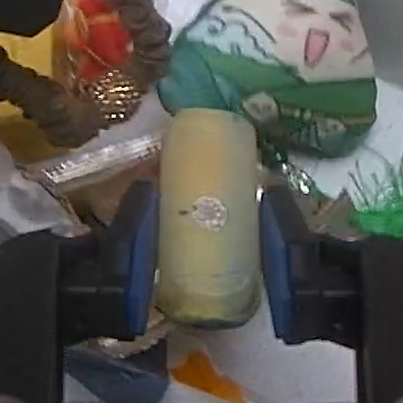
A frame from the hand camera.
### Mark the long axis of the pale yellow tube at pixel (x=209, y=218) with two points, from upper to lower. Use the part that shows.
(x=208, y=109) and (x=209, y=327)

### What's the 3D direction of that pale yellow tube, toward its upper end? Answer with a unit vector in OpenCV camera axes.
[0.00, -0.87, 0.50]

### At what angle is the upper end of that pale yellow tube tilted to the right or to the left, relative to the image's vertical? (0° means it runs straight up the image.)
0°

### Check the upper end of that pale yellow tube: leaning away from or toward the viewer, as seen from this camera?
Away

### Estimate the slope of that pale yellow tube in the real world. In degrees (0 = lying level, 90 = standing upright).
6°

